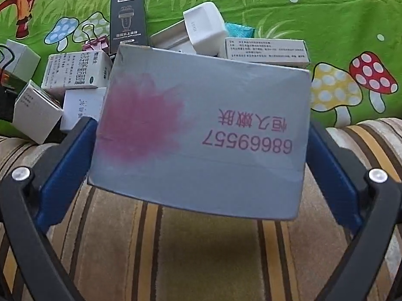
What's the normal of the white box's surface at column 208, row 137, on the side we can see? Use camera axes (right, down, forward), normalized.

x=0.00, y=-0.02, z=-1.00

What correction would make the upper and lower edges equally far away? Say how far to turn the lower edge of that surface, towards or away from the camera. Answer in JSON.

{"turn": "away", "degrees": 4}

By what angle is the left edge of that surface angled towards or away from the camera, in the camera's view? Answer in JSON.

{"direction": "towards", "degrees": 2}

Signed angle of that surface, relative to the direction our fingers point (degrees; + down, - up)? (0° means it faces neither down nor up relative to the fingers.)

-39

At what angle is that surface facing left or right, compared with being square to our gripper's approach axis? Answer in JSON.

{"direction": "none", "degrees": 0}

